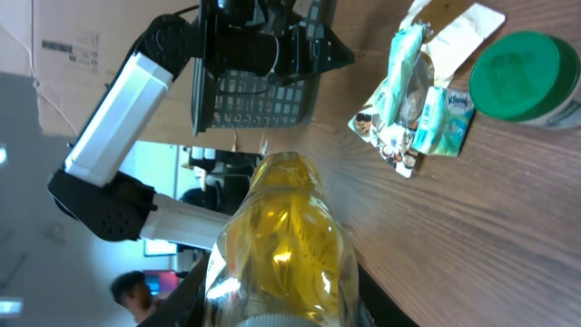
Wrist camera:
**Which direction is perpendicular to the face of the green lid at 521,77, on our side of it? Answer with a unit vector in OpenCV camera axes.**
x=-0.92, y=-0.10, z=-0.39

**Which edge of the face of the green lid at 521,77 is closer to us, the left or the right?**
right

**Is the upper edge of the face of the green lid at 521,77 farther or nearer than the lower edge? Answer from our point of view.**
farther

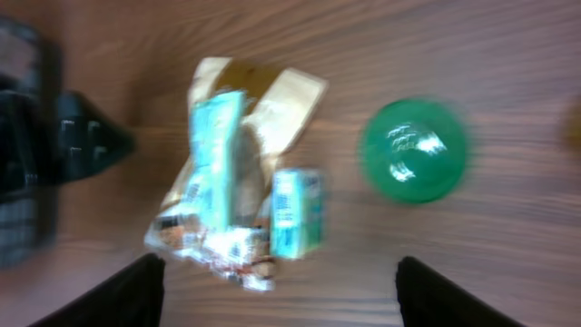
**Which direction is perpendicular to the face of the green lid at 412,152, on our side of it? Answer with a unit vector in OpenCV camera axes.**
x=-0.31, y=-0.02, z=-0.95

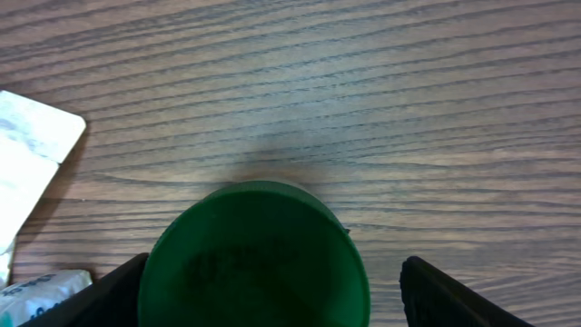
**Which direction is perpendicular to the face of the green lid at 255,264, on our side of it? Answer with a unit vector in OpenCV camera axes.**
x=0.04, y=-0.05, z=-1.00

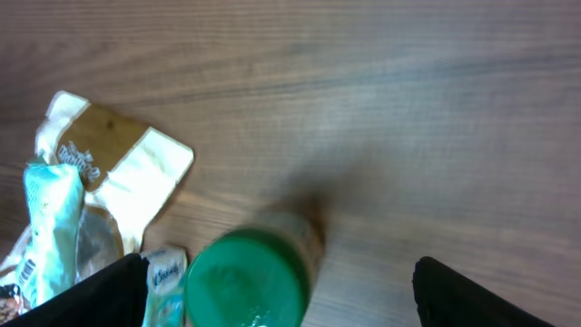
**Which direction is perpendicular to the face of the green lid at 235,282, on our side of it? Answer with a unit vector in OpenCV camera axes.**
x=-0.21, y=0.05, z=-0.98

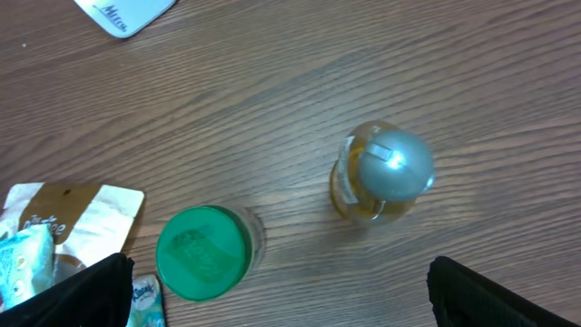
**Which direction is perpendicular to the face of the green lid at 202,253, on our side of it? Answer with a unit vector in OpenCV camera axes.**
x=-0.02, y=-0.17, z=-0.99

